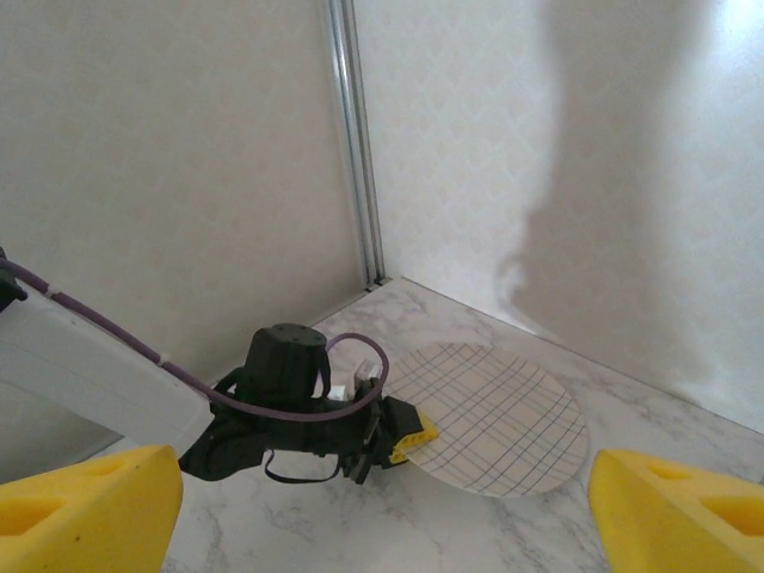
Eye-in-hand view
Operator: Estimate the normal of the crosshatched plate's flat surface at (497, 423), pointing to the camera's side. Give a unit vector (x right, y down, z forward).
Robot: (-0.11, -0.85, -0.52)
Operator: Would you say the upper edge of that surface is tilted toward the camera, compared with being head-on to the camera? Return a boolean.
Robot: false
